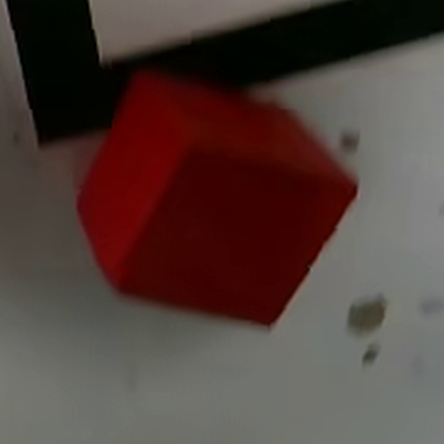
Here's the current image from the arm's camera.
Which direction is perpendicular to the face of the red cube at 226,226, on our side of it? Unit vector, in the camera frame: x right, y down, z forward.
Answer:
[0.30, 0.49, -0.82]
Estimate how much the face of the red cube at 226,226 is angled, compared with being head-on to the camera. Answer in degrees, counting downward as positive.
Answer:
31
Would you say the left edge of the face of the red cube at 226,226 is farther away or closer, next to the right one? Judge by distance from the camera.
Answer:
closer
